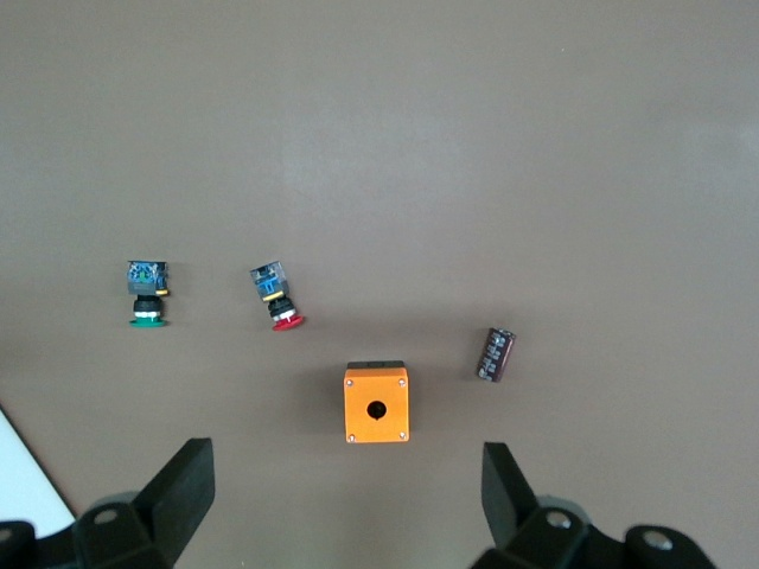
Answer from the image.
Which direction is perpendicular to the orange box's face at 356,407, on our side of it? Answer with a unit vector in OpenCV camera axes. [-0.01, 0.13, -0.99]
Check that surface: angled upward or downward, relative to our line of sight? downward
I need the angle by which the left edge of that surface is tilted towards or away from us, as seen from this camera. away from us by 3 degrees
